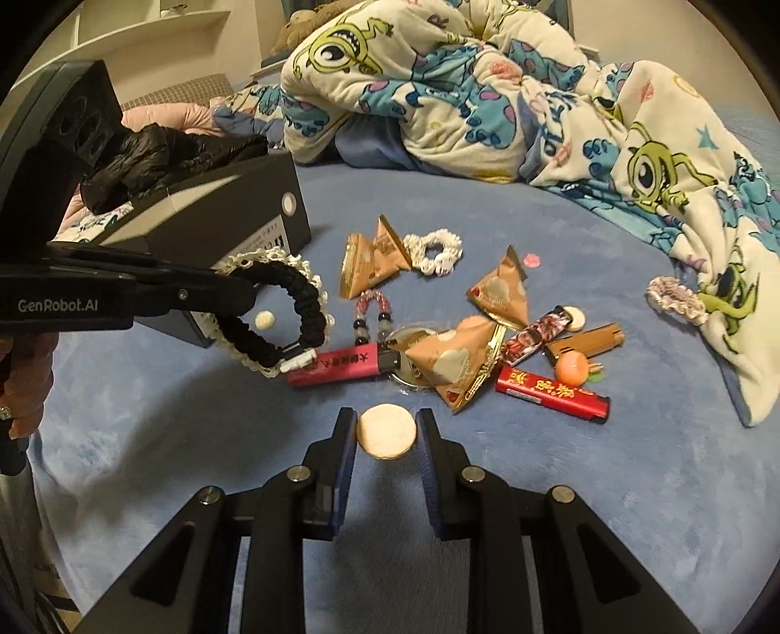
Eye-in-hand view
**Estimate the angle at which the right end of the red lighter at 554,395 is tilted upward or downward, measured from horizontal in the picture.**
Down by 18°

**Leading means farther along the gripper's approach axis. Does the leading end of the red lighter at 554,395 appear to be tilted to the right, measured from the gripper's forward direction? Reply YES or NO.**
NO

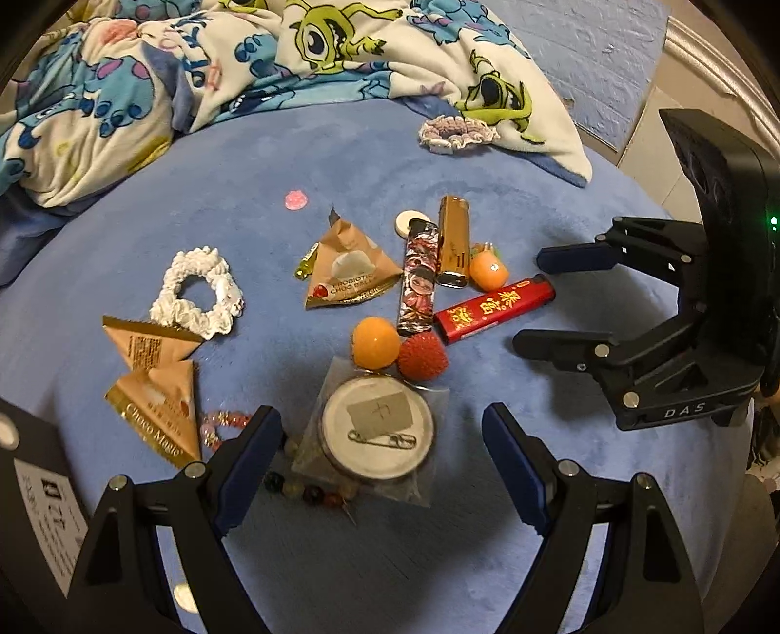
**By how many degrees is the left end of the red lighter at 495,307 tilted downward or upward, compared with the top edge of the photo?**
Down by 22°

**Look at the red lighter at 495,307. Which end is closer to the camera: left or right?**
Left

